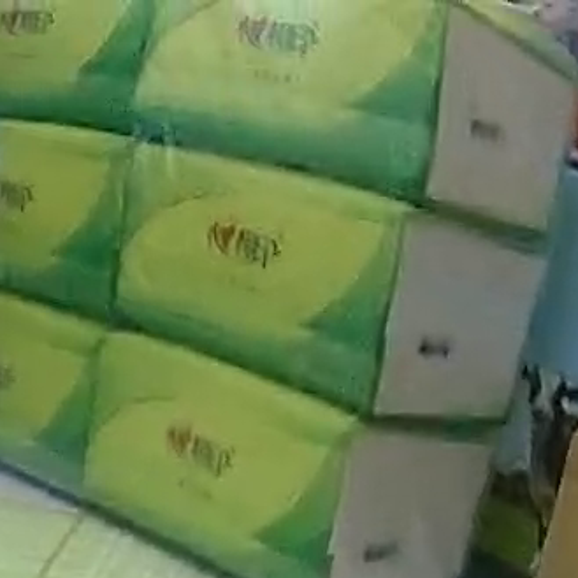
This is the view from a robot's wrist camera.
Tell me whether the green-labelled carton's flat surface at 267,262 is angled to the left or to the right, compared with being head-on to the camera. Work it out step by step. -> Normal (right, down, forward): x=-0.64, y=-0.05, z=-0.77
Result: to the left
